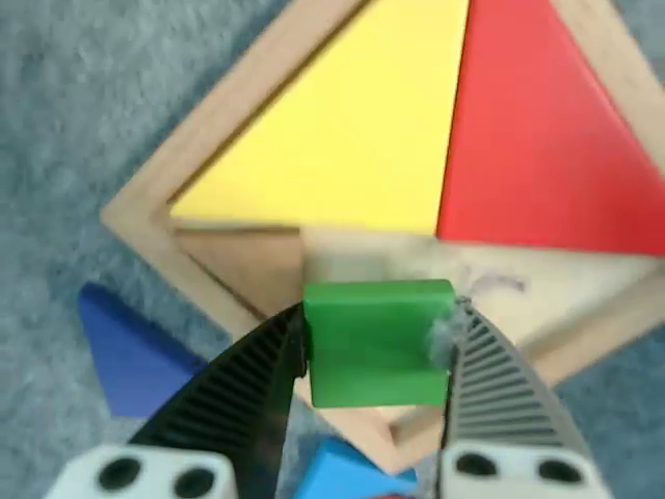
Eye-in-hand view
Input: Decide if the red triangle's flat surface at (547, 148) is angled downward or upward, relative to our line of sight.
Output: down
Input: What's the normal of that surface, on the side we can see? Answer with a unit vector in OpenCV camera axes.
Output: [-0.06, 0.38, -0.92]
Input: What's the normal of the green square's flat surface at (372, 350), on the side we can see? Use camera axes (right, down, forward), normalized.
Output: [-0.02, 0.46, -0.89]
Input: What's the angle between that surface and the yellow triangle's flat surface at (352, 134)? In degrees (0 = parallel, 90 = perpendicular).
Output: 5°
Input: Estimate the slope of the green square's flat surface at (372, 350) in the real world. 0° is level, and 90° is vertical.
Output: 4°
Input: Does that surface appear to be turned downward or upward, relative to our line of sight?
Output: down
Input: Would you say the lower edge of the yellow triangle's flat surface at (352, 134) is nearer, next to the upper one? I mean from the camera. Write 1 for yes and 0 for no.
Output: 0
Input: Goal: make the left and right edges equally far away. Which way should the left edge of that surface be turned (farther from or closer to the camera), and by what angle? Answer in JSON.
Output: {"turn": "closer", "degrees": 1}
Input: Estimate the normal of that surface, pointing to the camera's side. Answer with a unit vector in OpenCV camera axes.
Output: [-0.06, 0.38, -0.92]
